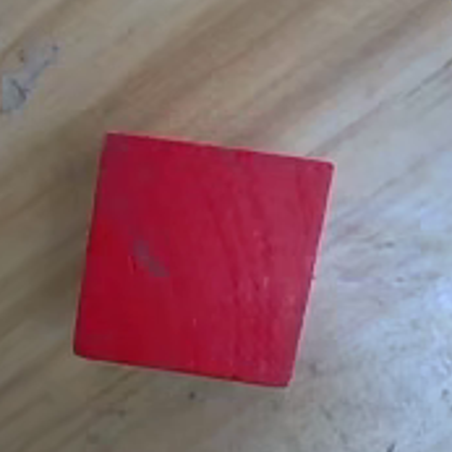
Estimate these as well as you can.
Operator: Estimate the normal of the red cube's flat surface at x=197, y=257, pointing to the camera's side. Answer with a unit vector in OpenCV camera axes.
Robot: [0.08, -0.02, -1.00]
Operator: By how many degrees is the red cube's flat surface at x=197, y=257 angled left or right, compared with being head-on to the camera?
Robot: 3° right
